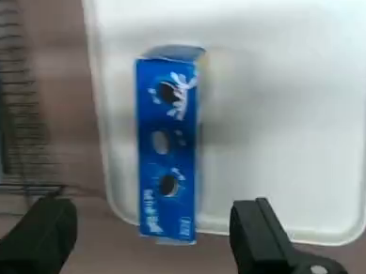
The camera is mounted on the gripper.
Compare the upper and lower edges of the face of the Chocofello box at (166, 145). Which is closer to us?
the upper edge
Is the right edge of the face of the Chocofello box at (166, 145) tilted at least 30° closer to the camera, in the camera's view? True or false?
false
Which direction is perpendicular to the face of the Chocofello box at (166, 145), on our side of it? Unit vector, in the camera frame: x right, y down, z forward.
[-0.27, 0.36, -0.89]
